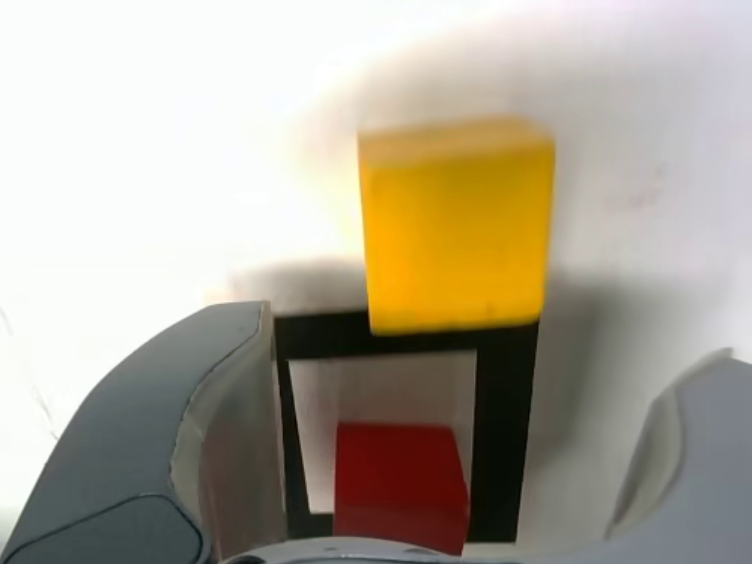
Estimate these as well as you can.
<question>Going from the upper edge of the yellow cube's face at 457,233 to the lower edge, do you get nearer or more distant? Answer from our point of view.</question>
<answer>more distant</answer>
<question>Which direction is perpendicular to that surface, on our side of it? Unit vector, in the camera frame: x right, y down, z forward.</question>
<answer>[0.04, 0.40, -0.92]</answer>
